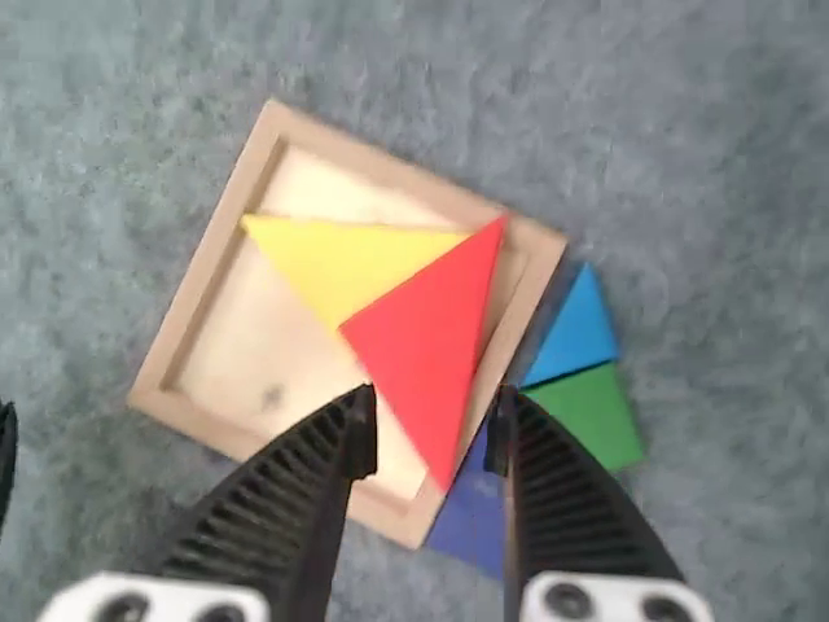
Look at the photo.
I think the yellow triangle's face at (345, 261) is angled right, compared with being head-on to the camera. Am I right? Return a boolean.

False

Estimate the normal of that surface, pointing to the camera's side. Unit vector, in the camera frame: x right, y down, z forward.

[-0.14, -0.01, -0.99]

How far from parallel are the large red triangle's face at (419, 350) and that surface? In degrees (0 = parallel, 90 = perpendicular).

3 degrees.

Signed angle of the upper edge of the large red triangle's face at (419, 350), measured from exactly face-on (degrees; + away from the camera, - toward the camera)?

0

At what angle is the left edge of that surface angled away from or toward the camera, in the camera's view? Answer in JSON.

{"direction": "away", "degrees": 8}

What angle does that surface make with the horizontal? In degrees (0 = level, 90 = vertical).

4 degrees.

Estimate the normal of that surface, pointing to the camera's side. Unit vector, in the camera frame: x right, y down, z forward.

[-0.14, -0.07, -0.99]

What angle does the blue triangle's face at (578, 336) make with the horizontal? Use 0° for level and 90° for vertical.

2 degrees.

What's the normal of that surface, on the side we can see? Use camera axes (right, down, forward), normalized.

[-0.11, -0.02, -0.99]

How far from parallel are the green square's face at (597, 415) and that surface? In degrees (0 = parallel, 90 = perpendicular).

1 degree.

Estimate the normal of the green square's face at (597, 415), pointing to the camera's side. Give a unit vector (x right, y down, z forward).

[-0.10, 0.00, -0.99]

